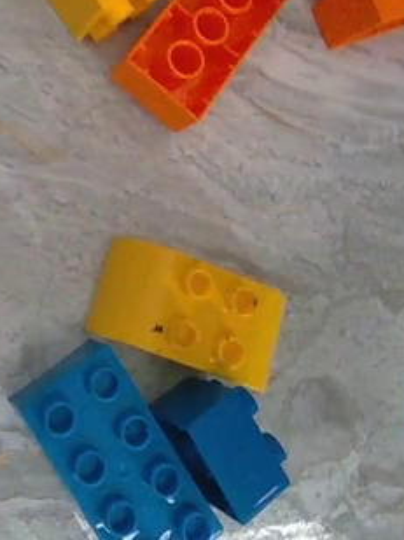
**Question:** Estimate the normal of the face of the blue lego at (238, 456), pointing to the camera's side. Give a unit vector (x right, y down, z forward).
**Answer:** x=0.42, y=-0.01, z=-0.91

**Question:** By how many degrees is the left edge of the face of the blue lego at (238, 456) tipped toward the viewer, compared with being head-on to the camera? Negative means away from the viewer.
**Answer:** 28

